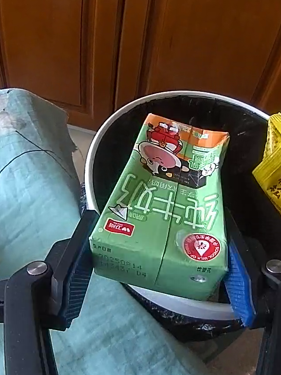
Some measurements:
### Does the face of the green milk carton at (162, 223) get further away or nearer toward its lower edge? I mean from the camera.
nearer

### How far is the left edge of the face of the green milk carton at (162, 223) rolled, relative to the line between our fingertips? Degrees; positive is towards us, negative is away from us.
8

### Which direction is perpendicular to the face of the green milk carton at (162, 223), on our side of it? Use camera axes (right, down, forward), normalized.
(0.11, -0.69, -0.72)

